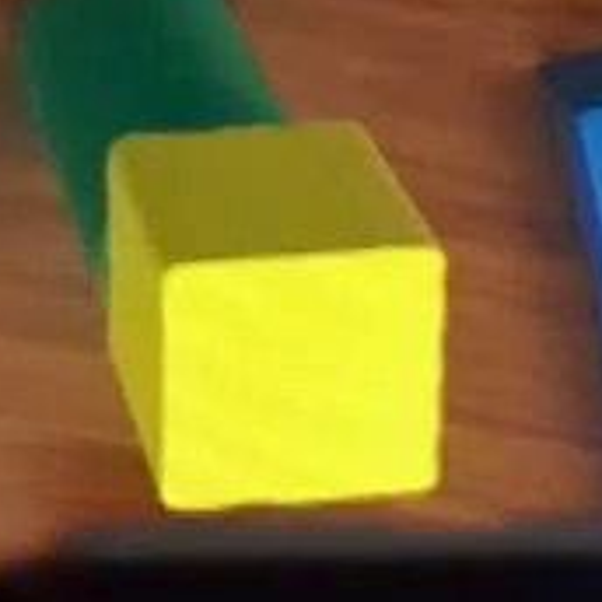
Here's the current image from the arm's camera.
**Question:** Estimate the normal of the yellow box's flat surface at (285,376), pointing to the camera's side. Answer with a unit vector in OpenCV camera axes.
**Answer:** (0.13, 0.43, -0.89)

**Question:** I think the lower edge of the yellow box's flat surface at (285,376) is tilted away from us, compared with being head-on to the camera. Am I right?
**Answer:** yep

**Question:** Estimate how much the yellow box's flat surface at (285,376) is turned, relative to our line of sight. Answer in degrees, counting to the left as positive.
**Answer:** -8

